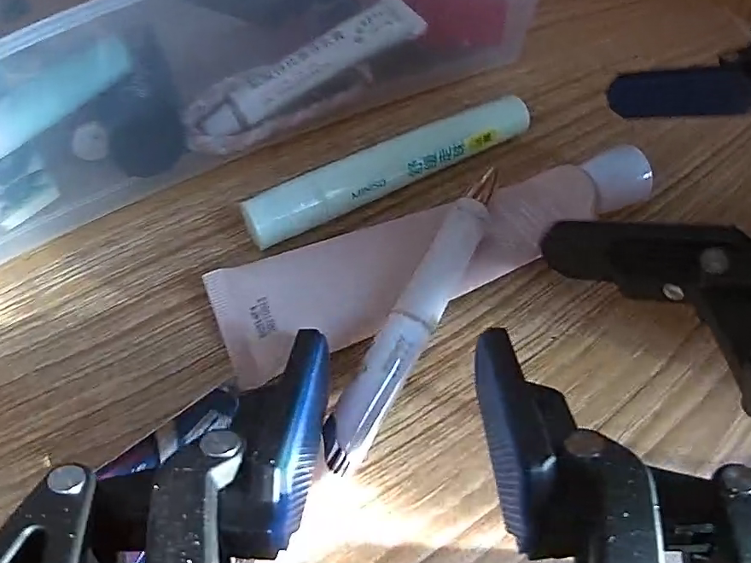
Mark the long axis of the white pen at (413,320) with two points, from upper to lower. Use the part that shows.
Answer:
(493,169) and (329,469)
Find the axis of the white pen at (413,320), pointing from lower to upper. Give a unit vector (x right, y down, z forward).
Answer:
x=0.47, y=-0.78, z=0.40
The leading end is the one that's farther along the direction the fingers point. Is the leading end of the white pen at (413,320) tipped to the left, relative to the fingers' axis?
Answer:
No
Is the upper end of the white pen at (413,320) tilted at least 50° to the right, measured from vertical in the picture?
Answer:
No
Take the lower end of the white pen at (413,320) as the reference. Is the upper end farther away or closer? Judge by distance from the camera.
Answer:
Farther away
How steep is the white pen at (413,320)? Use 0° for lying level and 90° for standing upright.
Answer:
4°
